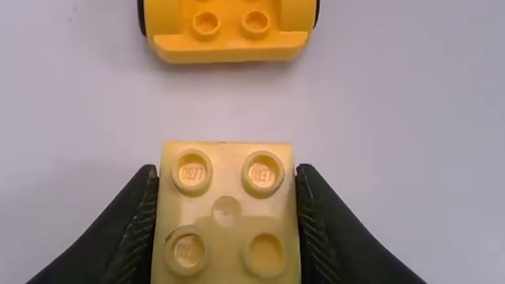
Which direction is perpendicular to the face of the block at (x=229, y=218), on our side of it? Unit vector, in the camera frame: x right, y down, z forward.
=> x=0.08, y=-0.30, z=-0.95
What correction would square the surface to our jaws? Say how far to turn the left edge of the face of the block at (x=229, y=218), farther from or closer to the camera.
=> Turn it farther from the camera by 1 degree
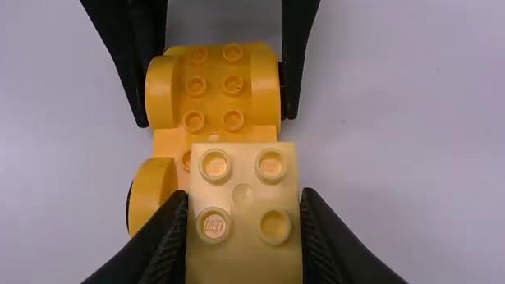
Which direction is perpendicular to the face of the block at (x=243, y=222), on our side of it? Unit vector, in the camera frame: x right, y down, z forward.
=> x=-0.01, y=-0.25, z=-0.97
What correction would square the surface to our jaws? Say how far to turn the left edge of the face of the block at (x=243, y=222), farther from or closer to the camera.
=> Turn it closer to the camera by 2 degrees
